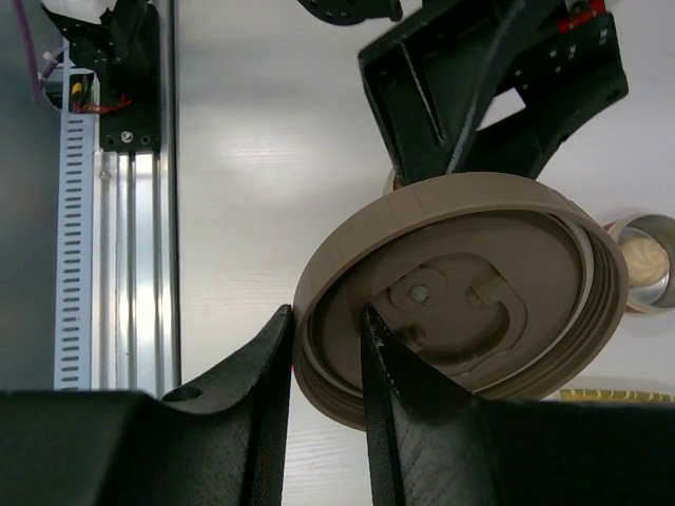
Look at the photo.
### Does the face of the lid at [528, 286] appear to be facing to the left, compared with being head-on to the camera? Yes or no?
No

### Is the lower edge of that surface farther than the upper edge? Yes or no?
Yes

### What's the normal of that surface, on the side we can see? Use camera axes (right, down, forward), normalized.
(0.07, 0.58, -0.81)

